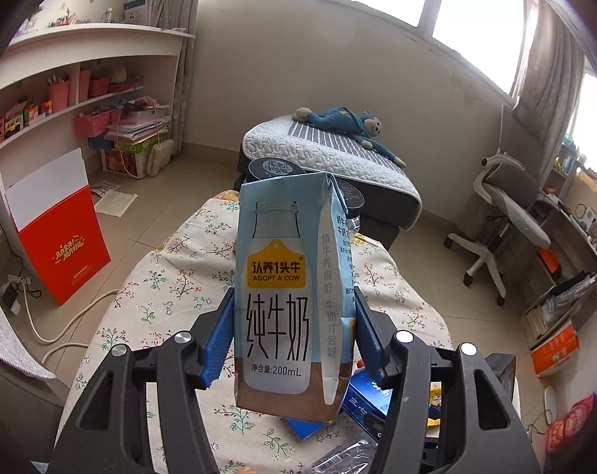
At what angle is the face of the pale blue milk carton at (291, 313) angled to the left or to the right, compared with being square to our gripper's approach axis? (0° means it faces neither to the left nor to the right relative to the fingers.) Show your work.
Normal (right, down, forward): x=-0.17, y=-0.25, z=-0.95
Fingers: x=-0.03, y=-0.27, z=0.96
Result: 13° to the left.
